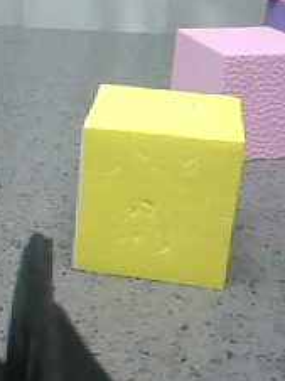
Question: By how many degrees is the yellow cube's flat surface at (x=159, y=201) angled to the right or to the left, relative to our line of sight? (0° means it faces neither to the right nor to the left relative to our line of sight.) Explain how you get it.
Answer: Normal (right, down, forward): (-0.07, 0.37, -0.93)
Result: 3 deg left

